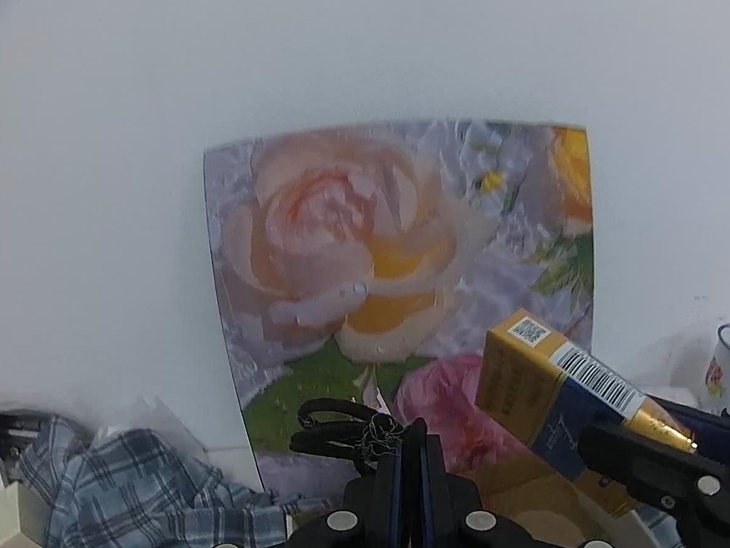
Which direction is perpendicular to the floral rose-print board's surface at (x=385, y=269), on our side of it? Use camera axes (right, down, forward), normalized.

x=-0.02, y=0.09, z=-1.00

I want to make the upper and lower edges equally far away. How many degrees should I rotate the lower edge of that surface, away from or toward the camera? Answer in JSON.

{"turn": "toward", "degrees": 4}

